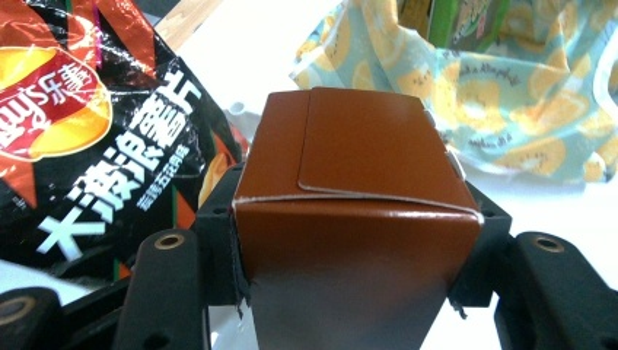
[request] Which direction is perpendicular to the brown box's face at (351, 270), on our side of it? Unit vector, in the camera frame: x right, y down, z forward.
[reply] (-0.03, 0.58, -0.81)
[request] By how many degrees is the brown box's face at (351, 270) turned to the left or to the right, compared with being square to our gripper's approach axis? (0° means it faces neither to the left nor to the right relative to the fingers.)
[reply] Left by 2°.
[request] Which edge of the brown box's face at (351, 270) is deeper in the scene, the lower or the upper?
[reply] Lower.
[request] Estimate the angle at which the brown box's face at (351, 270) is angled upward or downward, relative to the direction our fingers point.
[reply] Down by 18°.
